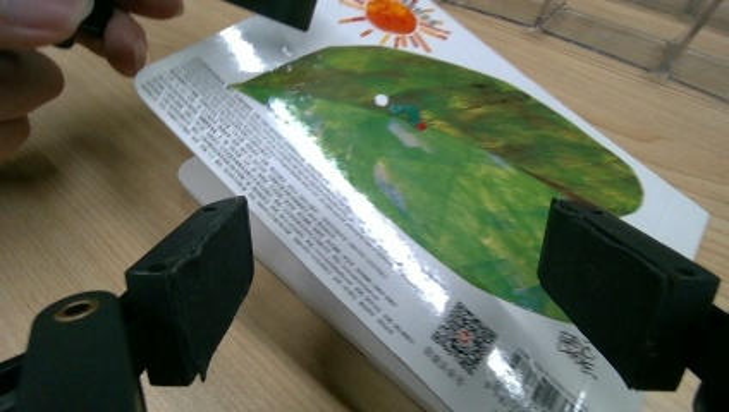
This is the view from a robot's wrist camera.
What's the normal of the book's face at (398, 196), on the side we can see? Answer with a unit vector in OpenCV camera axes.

(0.10, -0.44, -0.89)

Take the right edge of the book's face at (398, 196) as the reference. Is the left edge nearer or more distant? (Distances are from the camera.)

nearer

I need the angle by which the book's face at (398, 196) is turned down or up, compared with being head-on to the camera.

up by 28°

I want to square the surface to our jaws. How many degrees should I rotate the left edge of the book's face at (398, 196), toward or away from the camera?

turn it away from the camera by 5°

